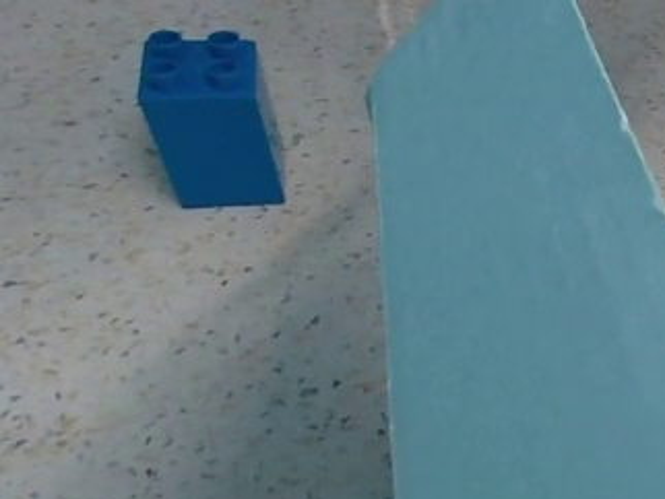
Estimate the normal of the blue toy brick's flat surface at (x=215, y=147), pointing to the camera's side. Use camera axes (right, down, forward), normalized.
x=0.02, y=0.65, z=-0.76
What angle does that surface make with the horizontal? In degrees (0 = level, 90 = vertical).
89 deg
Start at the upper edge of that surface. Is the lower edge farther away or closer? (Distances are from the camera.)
farther away
